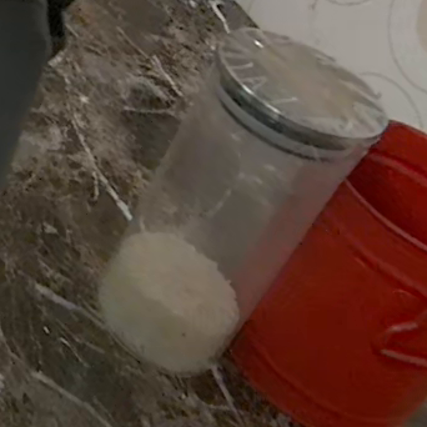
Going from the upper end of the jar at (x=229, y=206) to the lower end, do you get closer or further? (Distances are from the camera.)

Further.

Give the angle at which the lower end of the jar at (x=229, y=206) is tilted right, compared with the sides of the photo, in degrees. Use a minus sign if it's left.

-32

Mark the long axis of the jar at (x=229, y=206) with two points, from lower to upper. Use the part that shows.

(x=136, y=353) and (x=325, y=54)

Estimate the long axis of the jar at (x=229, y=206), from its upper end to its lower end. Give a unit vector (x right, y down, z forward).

(-0.45, 0.70, 0.55)

